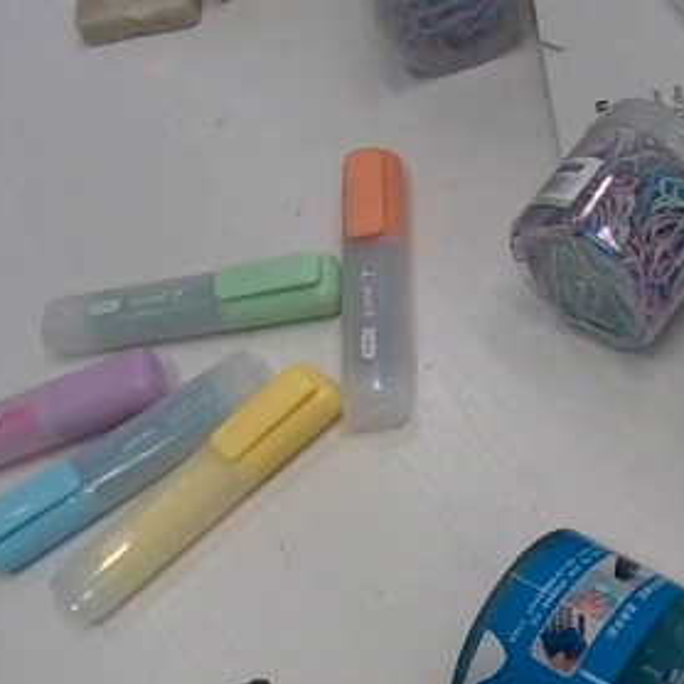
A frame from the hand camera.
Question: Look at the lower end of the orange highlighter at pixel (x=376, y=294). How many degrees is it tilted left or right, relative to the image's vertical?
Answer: 0 deg.

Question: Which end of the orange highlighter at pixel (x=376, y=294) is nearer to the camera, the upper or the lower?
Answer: The lower end.

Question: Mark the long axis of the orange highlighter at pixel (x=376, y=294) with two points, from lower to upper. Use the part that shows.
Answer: (x=377, y=429) and (x=375, y=148)

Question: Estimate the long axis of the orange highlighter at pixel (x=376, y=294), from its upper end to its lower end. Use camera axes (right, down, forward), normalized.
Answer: x=-0.03, y=0.84, z=-0.54

